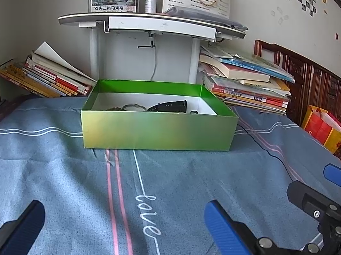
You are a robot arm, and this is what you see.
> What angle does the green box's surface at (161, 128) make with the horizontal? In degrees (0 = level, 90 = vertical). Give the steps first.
Normal (right, down, forward): x=0.18, y=0.48, z=-0.86
Up: x=0.14, y=-0.88, z=-0.46
Result: 90 deg
